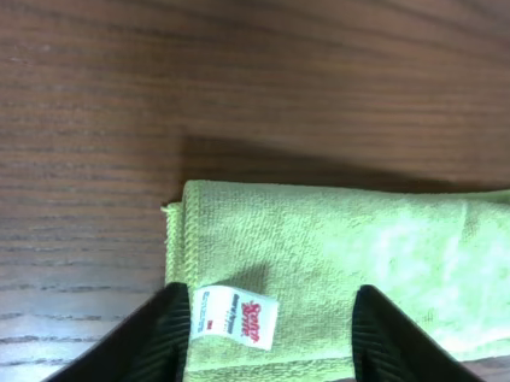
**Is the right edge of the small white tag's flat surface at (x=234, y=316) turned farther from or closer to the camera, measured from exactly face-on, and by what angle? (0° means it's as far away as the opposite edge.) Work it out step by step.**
Normal (right, down, forward): [0.28, 0.12, -0.95]
Result: 15° farther from the camera

